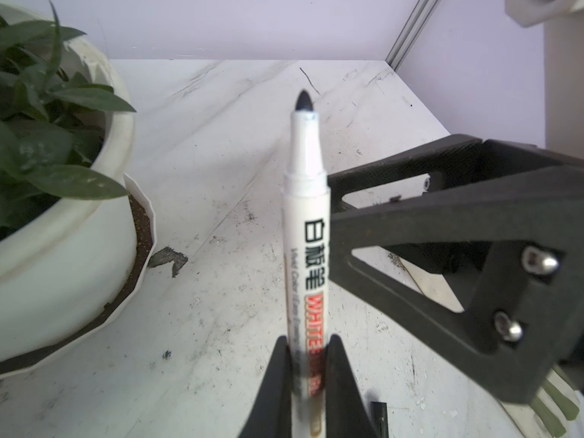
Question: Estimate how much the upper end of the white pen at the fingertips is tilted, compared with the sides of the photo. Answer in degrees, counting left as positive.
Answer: 1

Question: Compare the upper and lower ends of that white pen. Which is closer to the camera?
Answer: The upper end.

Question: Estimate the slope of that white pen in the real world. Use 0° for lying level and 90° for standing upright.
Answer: 45 deg.

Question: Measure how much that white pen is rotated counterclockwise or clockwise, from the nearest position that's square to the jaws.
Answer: 1 deg counterclockwise.

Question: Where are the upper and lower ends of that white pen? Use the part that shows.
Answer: column 304, row 91 and column 309, row 437

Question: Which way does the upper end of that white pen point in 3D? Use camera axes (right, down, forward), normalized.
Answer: x=-0.03, y=-0.95, z=-0.30

